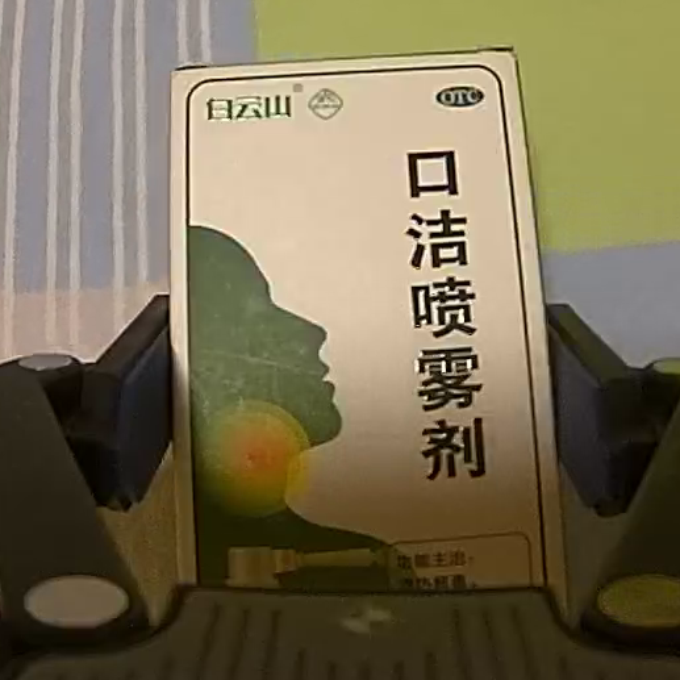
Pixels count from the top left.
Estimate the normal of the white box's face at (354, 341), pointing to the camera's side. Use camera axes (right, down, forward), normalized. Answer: (-0.05, -0.08, -1.00)
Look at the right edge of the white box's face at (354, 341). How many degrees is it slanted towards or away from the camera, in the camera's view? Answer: 2 degrees towards the camera
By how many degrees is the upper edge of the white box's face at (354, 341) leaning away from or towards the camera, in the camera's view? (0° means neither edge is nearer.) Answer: 5 degrees away from the camera
